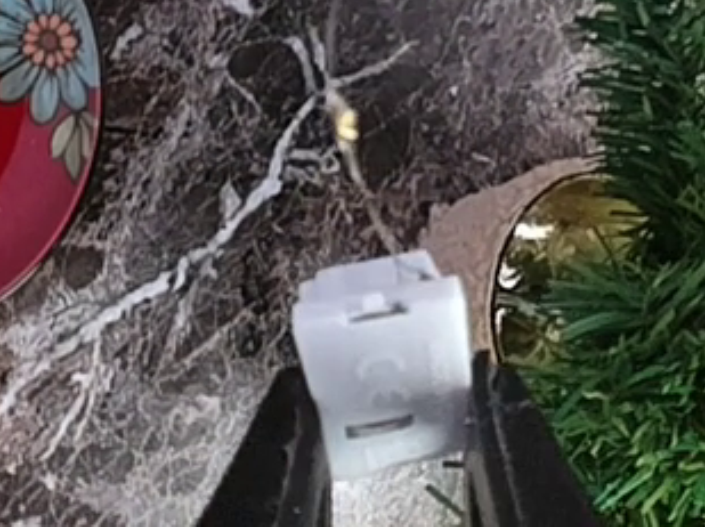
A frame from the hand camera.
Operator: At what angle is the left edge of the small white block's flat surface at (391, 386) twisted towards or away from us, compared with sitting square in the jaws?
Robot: 8° towards us
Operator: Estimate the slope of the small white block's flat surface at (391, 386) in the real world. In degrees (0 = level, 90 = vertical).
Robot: 30°
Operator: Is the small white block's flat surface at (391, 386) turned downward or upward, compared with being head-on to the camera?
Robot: downward
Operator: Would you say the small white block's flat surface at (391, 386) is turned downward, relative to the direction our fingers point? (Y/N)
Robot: N
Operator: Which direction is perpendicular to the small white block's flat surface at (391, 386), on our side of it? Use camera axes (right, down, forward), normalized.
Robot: x=0.09, y=0.41, z=-0.91
